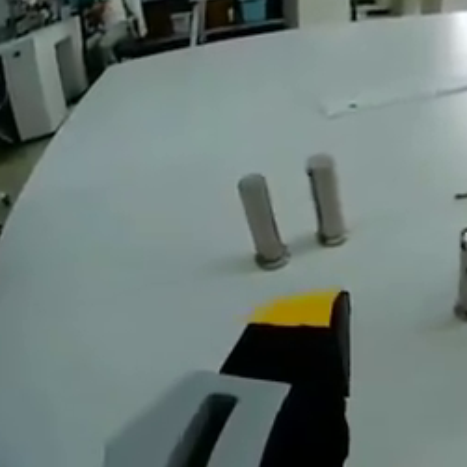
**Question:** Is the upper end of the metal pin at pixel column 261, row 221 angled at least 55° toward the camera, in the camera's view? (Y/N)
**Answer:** N

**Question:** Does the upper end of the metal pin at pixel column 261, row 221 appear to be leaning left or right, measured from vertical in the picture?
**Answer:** Left.

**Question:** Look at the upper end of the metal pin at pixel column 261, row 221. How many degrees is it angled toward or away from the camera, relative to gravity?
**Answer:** 2° away.

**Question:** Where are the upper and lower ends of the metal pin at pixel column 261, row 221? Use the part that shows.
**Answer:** column 249, row 174 and column 276, row 268

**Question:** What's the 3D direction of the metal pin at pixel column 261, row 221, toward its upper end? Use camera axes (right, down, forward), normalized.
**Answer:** (-0.26, -0.78, -0.56)

